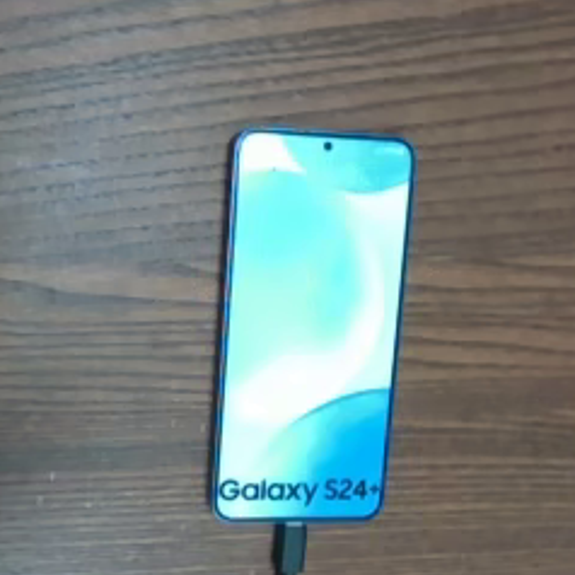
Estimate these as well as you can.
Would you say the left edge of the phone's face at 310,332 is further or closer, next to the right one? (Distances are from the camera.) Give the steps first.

Normal (right, down, forward): (0.38, 0.05, -0.92)
Result: Closer.

